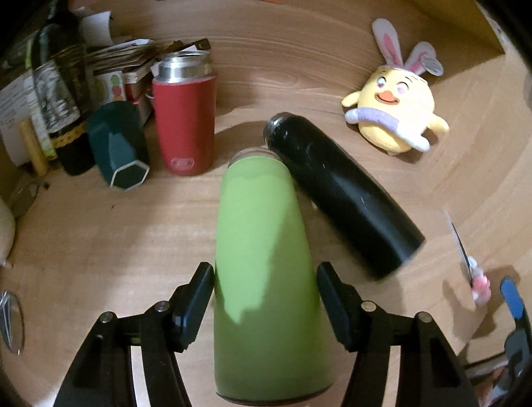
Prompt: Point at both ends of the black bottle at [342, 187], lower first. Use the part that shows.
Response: [403, 263] and [271, 117]

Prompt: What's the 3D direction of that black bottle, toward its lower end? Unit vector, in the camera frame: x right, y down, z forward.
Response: [0.51, 0.72, -0.47]

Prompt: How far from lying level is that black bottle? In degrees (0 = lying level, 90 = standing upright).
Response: 1 degree

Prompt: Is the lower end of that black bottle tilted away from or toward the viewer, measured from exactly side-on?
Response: Toward

